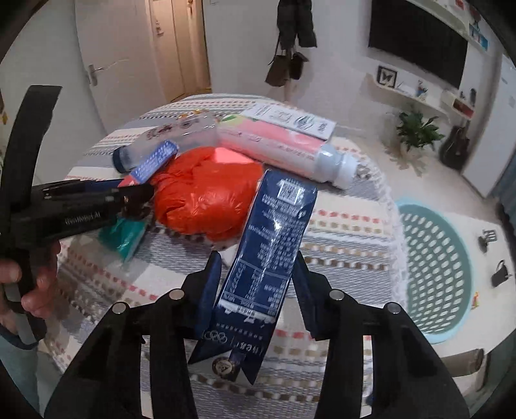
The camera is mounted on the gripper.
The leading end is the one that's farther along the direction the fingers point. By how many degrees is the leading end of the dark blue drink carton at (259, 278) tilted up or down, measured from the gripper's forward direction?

up by 46°

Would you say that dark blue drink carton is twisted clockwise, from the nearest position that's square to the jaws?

yes

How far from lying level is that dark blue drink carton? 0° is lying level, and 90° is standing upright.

8°

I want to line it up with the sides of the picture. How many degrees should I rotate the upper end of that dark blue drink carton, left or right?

turn it left by 19°

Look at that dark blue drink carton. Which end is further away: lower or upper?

the upper end

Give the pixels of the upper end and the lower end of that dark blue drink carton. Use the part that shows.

(291, 175) and (223, 378)

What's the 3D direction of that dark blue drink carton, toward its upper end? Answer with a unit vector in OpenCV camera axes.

[0.31, -0.83, 0.46]

